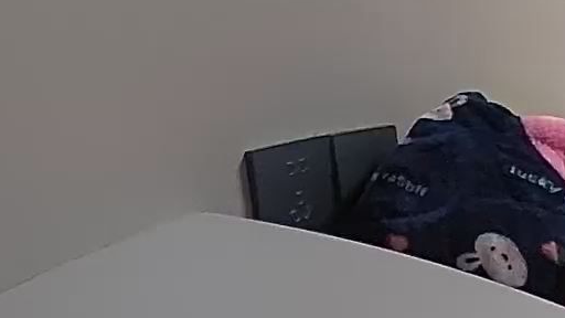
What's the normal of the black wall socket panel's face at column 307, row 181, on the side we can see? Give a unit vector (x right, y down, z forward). [0.65, 0.02, -0.76]
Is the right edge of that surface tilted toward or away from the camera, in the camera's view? Away
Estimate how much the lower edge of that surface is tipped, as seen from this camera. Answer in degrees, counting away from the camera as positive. 4
